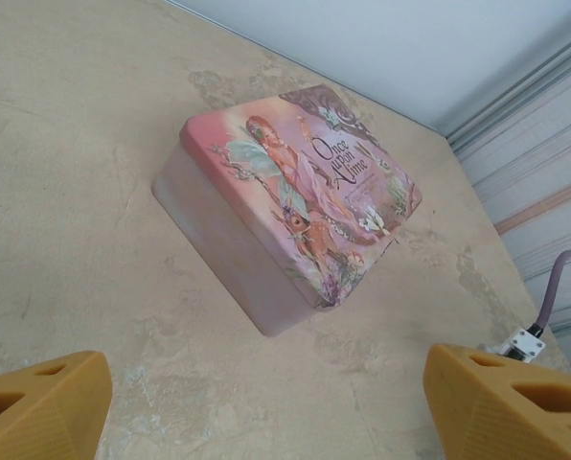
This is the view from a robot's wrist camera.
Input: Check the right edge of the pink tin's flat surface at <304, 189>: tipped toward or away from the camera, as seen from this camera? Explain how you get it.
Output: Normal (right, down, forward): (0.59, -0.48, -0.65)
Result: away
